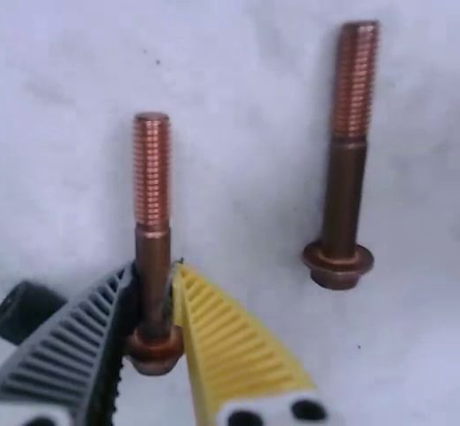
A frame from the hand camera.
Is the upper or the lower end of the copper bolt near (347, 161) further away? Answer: lower
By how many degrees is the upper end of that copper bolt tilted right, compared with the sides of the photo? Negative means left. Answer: 5
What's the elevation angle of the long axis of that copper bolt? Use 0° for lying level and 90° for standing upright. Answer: 5 degrees
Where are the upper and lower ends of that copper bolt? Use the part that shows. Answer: (359, 21) and (336, 289)
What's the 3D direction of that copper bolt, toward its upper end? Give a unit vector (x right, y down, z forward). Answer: (-0.03, -0.91, -0.42)
